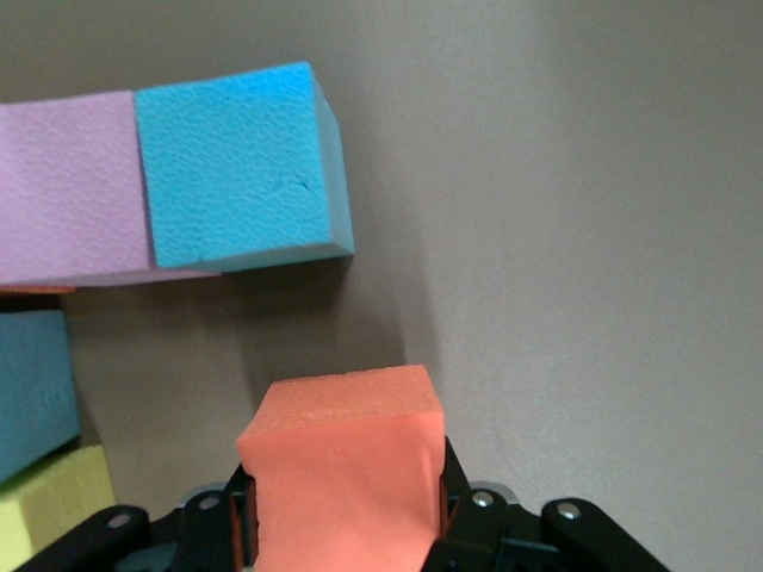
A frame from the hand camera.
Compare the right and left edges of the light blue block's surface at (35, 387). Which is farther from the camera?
Right
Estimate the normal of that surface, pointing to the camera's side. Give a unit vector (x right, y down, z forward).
x=0.99, y=-0.12, z=0.09
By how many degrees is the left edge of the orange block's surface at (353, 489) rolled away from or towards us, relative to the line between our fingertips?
1° towards
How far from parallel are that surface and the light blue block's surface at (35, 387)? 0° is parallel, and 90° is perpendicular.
85°
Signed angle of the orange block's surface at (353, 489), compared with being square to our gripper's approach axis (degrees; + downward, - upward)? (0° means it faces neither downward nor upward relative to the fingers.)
1
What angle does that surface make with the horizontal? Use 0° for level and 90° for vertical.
8°
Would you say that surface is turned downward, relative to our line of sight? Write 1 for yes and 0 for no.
1
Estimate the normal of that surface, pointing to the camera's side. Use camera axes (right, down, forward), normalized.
x=0.02, y=0.13, z=-0.99
